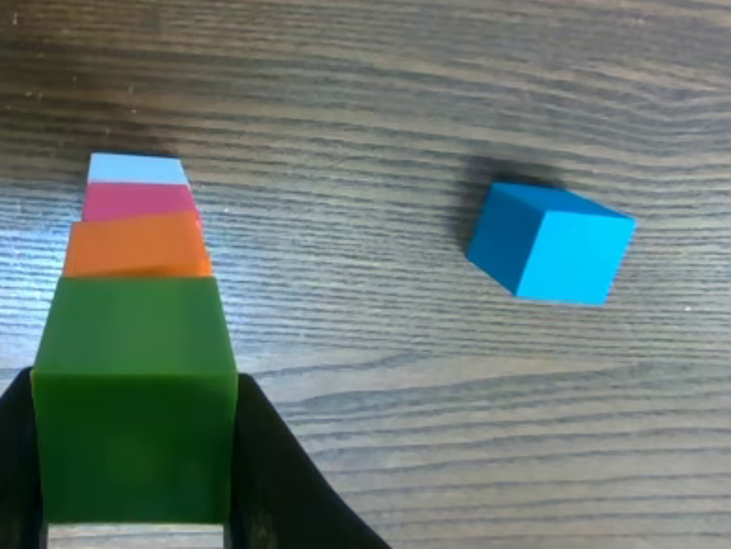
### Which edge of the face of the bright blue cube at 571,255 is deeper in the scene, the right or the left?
The right edge

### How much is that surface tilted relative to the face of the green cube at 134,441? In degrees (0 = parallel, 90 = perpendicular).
5°

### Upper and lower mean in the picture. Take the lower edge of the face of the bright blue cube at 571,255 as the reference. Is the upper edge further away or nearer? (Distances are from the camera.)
Nearer

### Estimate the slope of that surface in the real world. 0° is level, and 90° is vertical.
3°

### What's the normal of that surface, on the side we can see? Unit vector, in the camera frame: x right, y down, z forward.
[0.32, 0.39, -0.86]

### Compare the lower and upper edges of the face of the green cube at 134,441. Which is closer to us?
The upper edge

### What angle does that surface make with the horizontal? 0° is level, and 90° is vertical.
6°

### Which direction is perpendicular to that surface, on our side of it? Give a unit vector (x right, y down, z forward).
[0.34, 0.31, -0.89]

